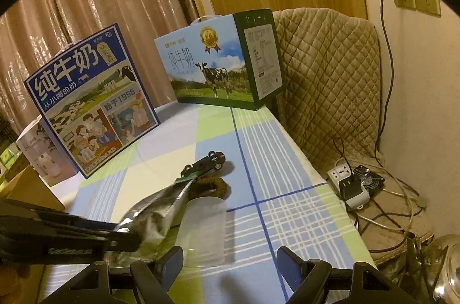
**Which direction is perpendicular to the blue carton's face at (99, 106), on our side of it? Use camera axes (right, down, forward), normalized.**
[0.65, 0.31, -0.70]

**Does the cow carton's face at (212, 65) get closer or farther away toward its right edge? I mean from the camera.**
Closer.

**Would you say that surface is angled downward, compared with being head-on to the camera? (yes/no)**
Yes.

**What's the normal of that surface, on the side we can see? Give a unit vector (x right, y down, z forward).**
[-0.64, 0.56, -0.52]

